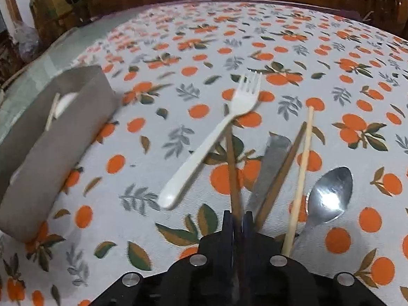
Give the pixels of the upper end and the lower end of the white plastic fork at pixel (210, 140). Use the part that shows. (263, 76) and (160, 206)
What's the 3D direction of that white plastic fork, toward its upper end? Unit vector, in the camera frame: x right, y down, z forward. (0.56, -0.72, 0.42)
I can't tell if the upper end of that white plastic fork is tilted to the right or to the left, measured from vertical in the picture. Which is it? right
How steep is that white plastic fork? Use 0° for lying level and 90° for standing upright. 1°
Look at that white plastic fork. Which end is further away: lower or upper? the upper end
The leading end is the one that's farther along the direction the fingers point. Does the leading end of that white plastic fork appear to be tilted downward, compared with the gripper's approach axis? no
